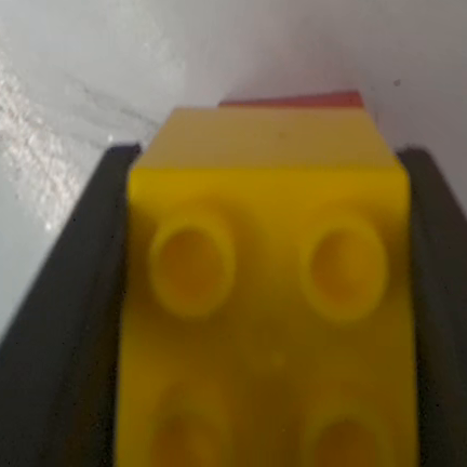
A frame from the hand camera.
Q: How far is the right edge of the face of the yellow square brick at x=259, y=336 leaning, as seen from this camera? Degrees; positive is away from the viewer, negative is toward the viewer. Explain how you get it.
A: Normal (right, down, forward): [0.00, 0.31, -0.95]
Result: 2
